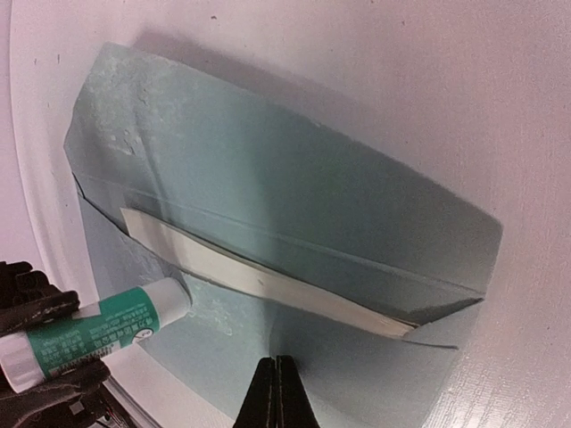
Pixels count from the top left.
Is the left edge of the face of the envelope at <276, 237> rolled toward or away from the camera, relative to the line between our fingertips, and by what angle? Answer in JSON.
{"direction": "away", "degrees": 36}

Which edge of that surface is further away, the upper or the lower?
lower

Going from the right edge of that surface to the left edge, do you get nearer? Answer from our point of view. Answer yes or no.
no

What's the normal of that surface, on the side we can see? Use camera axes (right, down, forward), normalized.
[-0.57, 0.28, -0.77]

